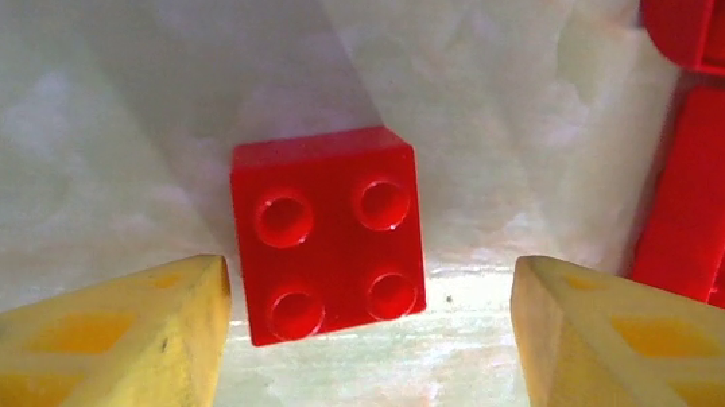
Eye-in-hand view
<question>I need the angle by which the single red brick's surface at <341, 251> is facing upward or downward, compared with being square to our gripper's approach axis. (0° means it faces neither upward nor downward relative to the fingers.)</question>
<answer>up by 26°</answer>
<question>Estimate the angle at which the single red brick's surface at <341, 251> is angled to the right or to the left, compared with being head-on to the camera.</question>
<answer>right by 9°</answer>
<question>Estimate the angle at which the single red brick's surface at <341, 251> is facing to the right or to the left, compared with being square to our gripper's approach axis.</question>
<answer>right by 13°</answer>
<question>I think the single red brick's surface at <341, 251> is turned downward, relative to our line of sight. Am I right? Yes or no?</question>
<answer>yes</answer>
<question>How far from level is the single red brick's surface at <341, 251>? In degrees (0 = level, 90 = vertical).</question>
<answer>3°</answer>
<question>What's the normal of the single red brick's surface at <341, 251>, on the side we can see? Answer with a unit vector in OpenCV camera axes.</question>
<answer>(0.19, 0.27, -0.94)</answer>
